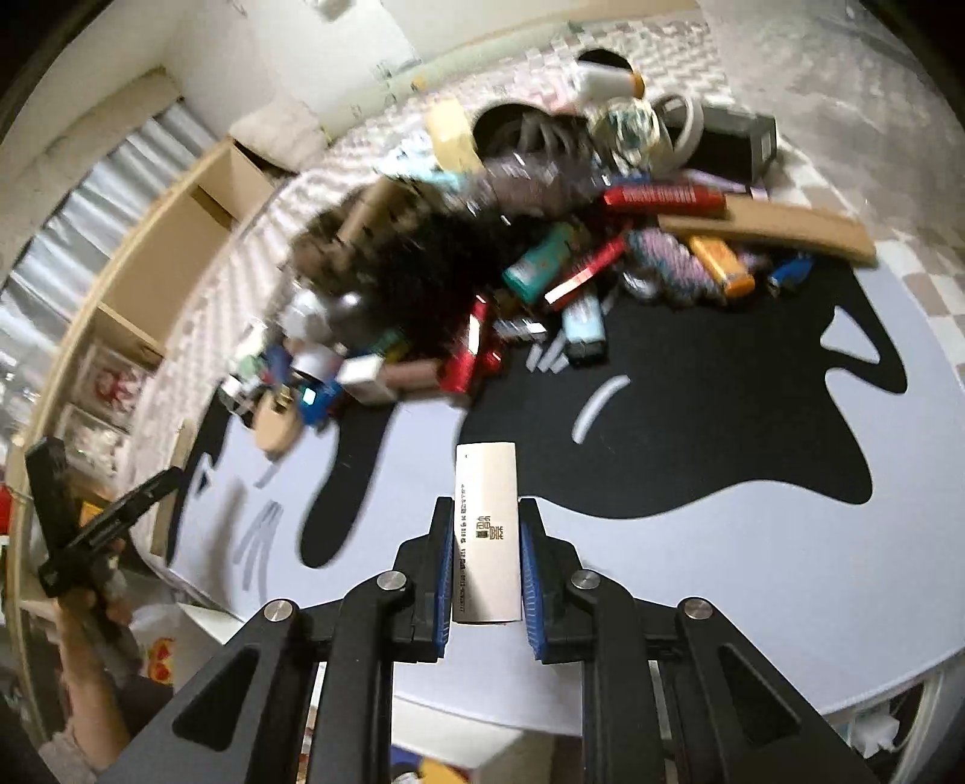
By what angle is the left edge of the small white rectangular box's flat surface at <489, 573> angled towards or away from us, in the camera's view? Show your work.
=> Normal (right, down, forward): (-0.02, -0.47, -0.88)
Result: 0 degrees
